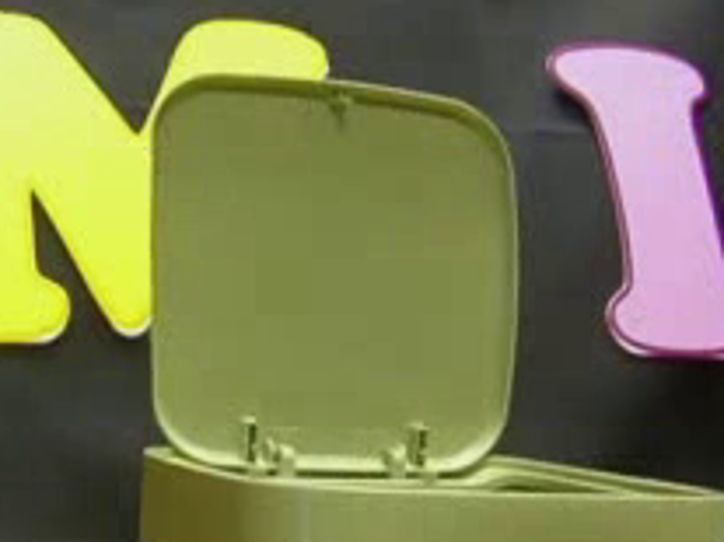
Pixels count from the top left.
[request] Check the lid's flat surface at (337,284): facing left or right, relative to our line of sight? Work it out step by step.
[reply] Normal (right, down, forward): [0.40, -0.08, -0.91]
Result: Right
